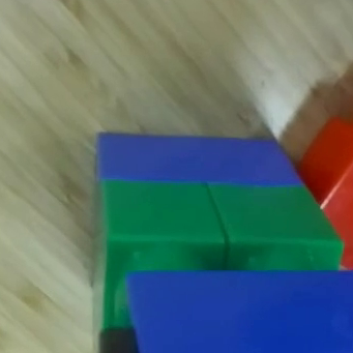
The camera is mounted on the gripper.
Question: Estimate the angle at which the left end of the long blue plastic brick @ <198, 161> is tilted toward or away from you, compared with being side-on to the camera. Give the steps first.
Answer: Ends: left <96, 157>; right <302, 165>
Axis, right to left (right, down, forward): x=-1.00, y=-0.04, z=-0.04
Result: 4° toward.

